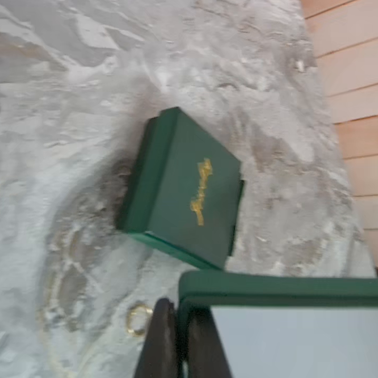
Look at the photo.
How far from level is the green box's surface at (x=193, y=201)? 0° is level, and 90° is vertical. 1°
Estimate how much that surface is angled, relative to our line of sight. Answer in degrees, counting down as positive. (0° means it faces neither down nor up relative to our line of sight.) -1
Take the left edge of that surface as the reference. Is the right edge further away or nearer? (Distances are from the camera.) further away
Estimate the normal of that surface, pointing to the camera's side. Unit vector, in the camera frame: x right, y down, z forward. (0.74, -0.04, -0.67)
